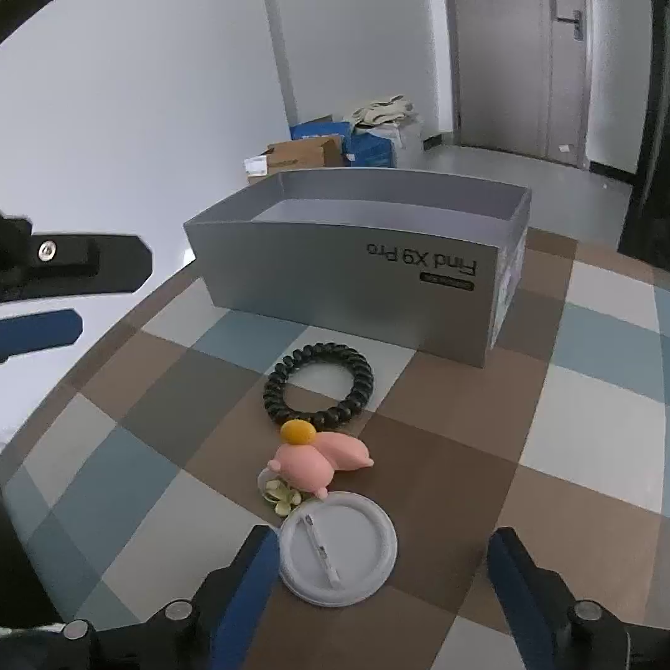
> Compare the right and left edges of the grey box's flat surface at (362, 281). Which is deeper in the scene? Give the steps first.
Normal (right, down, forward): x=-0.50, y=0.59, z=-0.63
Result: The left edge
